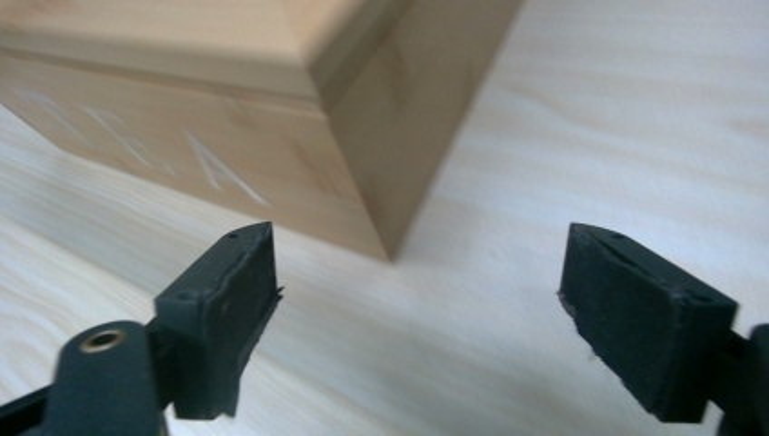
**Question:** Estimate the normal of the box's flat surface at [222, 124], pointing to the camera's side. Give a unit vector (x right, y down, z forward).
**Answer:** (-0.44, 0.78, -0.44)

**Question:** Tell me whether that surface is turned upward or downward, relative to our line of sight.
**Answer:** Down

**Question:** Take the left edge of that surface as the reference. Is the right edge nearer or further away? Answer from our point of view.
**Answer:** Nearer

